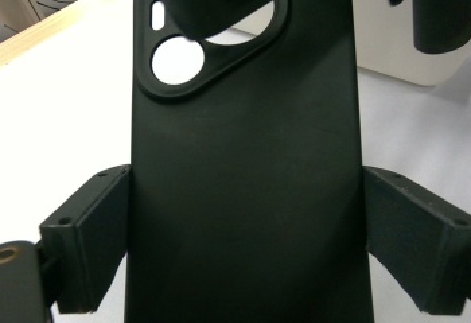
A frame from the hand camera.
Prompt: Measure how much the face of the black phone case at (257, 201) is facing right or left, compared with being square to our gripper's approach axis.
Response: 3 degrees left.

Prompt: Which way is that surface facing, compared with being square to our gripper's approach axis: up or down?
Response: Up.

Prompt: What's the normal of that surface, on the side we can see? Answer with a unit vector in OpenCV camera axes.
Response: [0.01, -0.04, -1.00]

